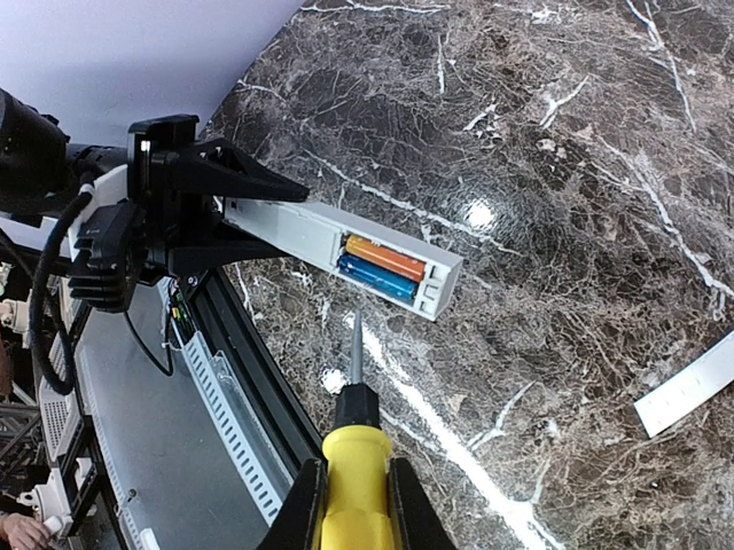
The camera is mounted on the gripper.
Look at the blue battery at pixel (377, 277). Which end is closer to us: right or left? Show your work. Ends: left (339, 259); right (415, 294)
Axis, right to left (right, down, forward): (-0.84, -0.38, 0.39)
Result: the right end
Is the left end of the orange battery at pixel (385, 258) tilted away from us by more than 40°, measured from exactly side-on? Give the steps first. Ends: left (346, 241); right (424, 274)
Axis, right to left (right, down, forward): (-0.84, -0.38, 0.38)
Result: no
